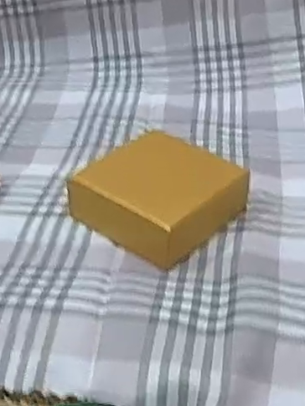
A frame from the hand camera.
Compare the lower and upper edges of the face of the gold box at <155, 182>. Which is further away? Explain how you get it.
Normal (right, down, forward): [0.01, -0.80, -0.60]
Result: The upper edge.

